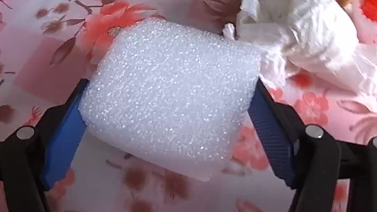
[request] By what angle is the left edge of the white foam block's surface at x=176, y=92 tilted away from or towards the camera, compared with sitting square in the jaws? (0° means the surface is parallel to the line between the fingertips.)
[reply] Away by 2°.
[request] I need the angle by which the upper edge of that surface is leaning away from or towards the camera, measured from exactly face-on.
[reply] Away by 23°.
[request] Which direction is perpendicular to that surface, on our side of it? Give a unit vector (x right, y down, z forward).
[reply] x=0.04, y=-0.35, z=-0.94
